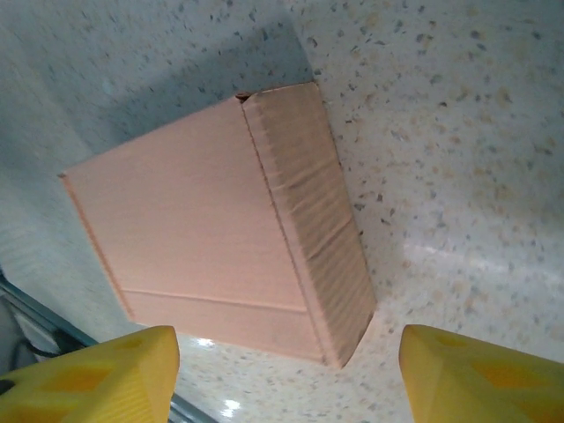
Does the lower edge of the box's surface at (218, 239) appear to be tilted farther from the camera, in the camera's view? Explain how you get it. Normal (right, down, forward): [-0.55, 0.37, -0.75]
Result: yes
